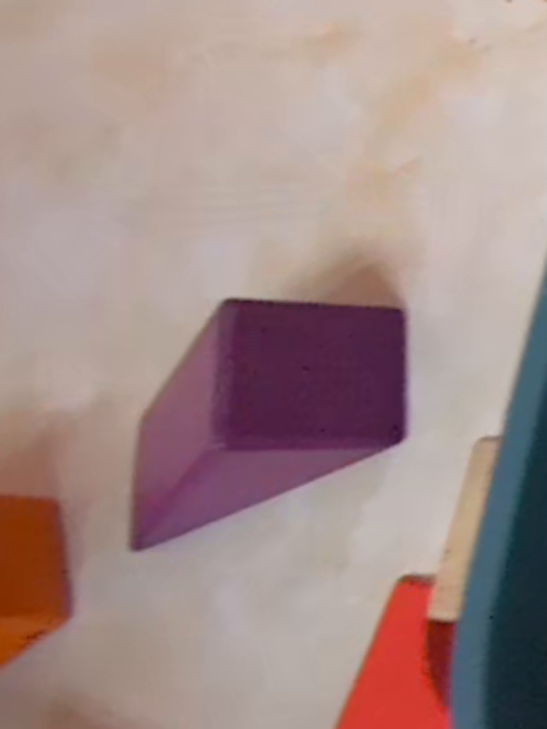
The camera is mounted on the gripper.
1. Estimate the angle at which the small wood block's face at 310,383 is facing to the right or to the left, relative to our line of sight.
14 degrees right
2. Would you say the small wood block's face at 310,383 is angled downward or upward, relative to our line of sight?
up
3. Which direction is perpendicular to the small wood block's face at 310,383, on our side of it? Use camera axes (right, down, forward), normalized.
(0.21, -0.32, -0.92)
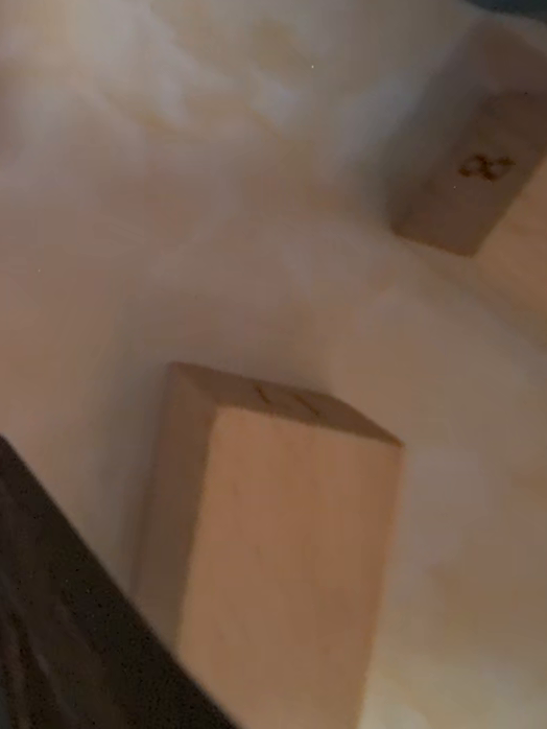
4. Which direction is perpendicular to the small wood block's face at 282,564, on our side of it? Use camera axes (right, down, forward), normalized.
(0.45, 0.31, -0.84)
